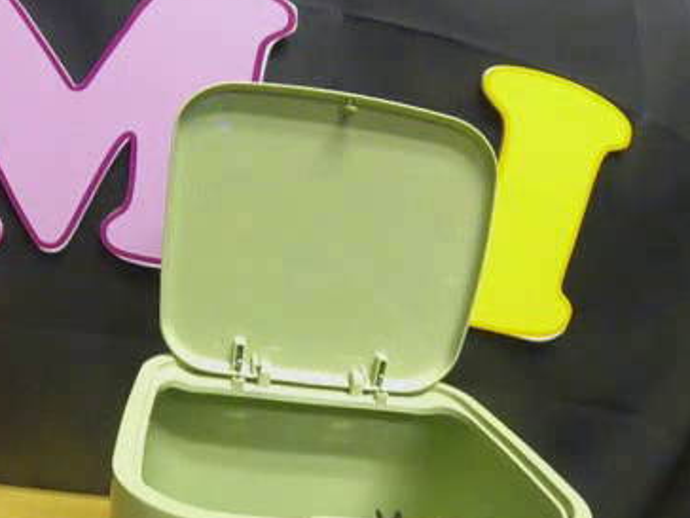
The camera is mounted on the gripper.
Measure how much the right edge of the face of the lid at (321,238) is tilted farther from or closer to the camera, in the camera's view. farther from the camera by 9°
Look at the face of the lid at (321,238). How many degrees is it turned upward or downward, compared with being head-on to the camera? downward by 8°
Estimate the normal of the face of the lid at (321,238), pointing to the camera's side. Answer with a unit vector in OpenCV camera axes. (0.19, 0.17, -0.97)
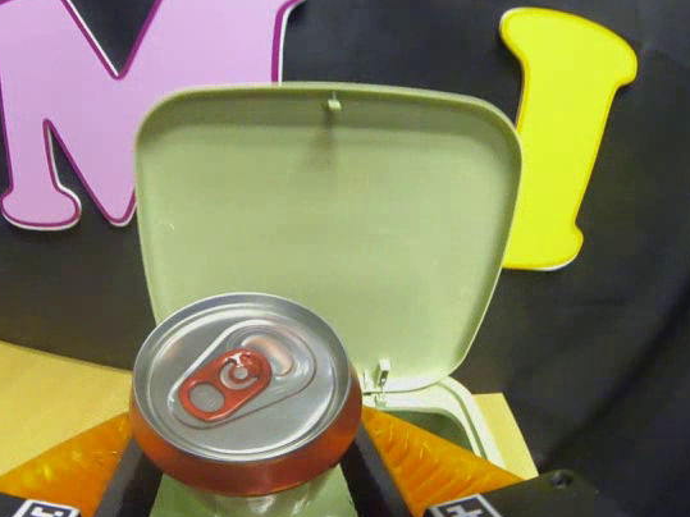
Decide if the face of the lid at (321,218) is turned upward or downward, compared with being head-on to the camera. downward
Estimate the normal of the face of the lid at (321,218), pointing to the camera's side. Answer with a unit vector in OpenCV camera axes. (0.03, 0.46, -0.89)
